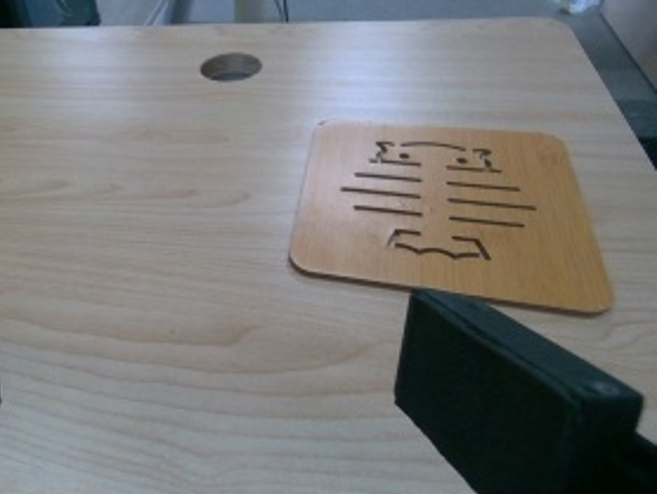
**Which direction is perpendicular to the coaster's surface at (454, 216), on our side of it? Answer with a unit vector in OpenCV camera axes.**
(0.11, -0.71, -0.69)

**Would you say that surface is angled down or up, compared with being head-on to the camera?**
up

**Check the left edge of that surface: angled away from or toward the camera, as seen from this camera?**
toward the camera

